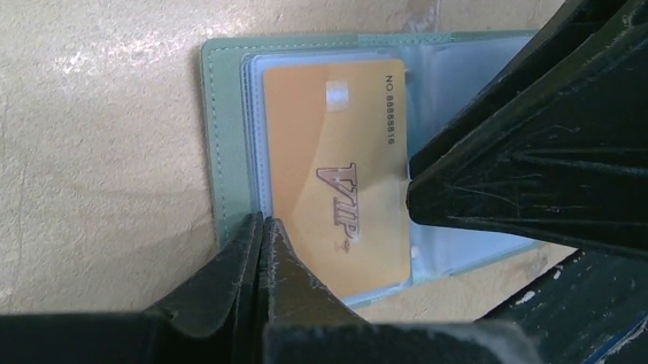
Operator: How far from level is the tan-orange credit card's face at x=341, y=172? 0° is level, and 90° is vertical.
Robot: 4 deg.
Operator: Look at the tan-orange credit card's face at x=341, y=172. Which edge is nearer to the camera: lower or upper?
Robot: The upper edge.
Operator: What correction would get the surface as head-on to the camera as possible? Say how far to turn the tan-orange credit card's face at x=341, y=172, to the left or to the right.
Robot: Turn it 30 deg to the left.
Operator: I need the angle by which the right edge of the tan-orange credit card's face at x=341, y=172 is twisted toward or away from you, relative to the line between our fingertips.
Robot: 22 deg away from me.
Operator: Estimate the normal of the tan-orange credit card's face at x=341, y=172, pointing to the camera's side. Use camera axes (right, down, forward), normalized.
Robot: (0.46, 0.15, -0.88)
